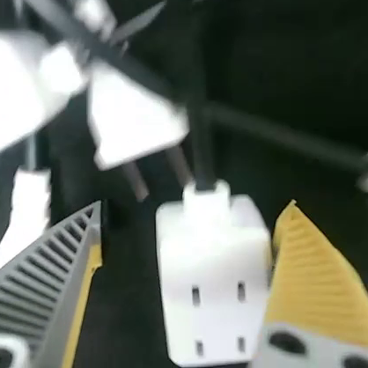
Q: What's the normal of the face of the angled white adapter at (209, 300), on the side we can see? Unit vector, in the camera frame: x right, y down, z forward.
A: (0.11, 0.42, -0.90)
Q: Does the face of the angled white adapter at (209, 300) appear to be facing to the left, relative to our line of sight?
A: no
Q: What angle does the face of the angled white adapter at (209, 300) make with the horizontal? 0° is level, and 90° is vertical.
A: 4 degrees
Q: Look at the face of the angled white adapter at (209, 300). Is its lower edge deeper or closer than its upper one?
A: deeper
